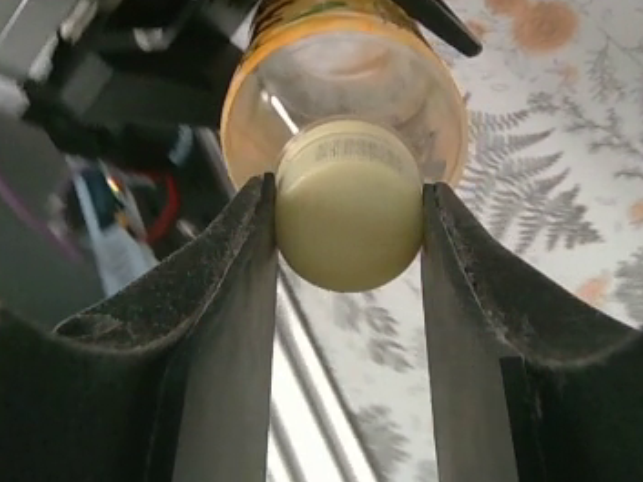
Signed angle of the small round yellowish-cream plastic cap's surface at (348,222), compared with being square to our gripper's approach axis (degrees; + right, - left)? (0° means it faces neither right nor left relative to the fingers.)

5

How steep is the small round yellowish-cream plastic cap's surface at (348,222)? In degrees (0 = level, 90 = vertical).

47 deg

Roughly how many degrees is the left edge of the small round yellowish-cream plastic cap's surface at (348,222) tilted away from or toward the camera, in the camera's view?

3 deg toward

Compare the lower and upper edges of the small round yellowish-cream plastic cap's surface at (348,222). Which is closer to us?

Upper

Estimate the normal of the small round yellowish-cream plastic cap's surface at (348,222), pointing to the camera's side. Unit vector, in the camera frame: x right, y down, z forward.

(0.01, 0.39, -0.92)

